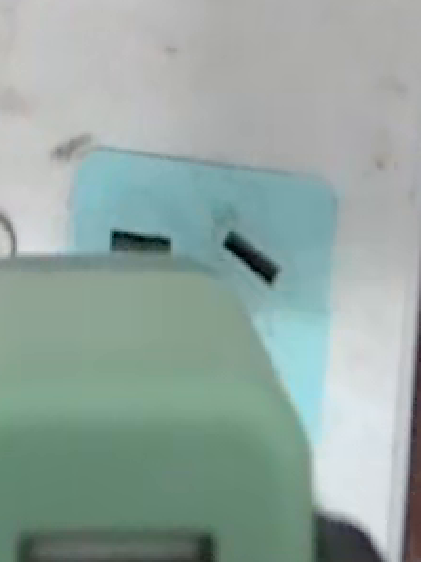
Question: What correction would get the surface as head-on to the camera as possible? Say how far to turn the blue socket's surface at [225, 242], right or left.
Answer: 0°

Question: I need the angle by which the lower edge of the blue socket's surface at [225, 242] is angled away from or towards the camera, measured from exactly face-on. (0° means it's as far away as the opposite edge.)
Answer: 5° away

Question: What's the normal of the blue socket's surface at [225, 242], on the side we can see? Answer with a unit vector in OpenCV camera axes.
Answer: [-0.01, 0.11, -0.99]

